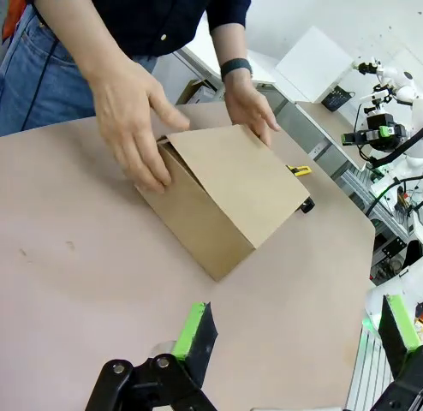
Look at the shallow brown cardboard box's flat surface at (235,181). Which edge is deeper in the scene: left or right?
Right
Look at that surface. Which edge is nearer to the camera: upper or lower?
Lower
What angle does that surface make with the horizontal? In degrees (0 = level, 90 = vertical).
2°
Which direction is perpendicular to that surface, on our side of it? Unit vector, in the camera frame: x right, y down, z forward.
[0.55, -0.60, -0.58]
